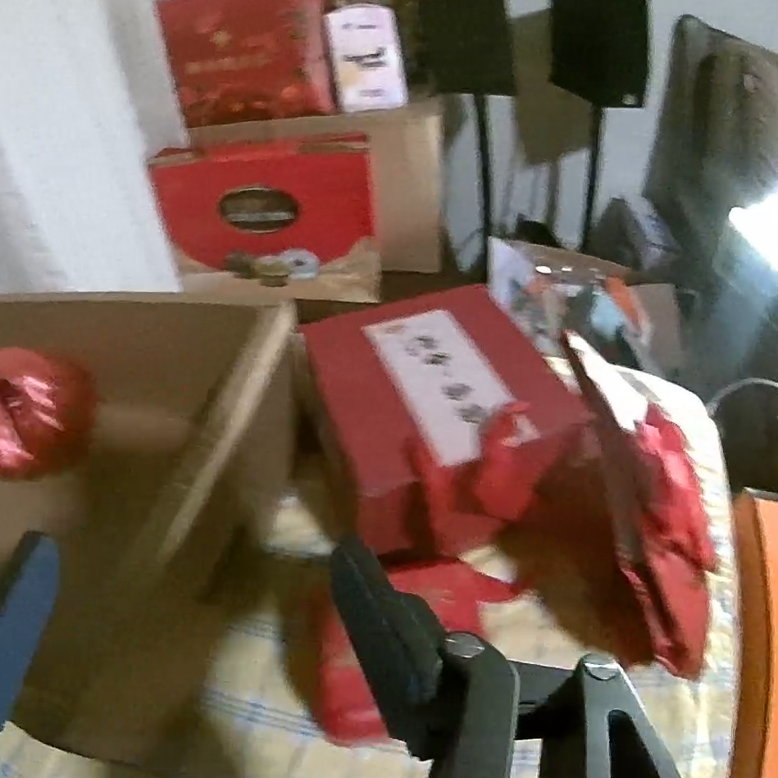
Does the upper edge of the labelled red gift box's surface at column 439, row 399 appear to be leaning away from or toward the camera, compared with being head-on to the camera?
away from the camera

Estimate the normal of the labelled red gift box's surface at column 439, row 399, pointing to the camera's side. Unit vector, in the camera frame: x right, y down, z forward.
(-0.01, -0.70, -0.71)

